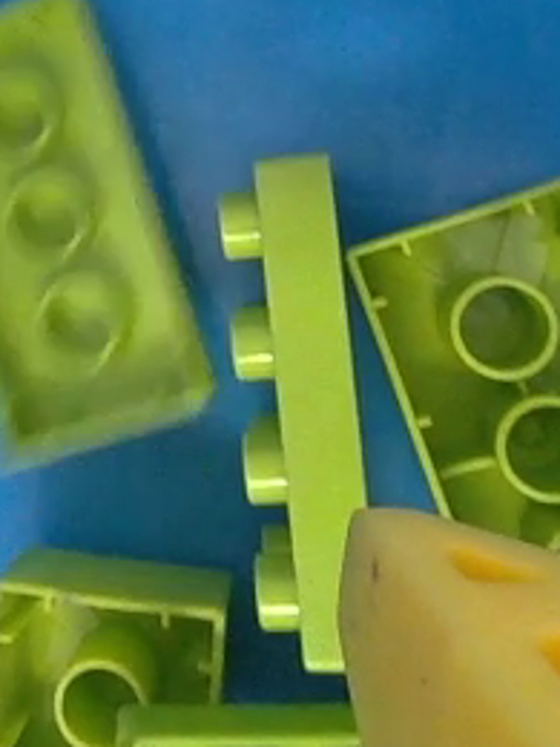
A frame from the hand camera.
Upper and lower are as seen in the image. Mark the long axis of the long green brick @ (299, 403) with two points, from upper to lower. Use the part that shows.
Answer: (284, 157) and (315, 670)
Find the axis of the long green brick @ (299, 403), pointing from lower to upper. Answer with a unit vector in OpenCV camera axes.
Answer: [-0.04, -0.99, -0.11]
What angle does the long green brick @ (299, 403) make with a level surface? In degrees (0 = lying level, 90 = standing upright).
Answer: 0°
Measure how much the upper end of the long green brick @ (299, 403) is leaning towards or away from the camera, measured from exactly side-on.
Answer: towards by 8°
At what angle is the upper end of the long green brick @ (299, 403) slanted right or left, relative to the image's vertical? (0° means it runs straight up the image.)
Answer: left by 3°
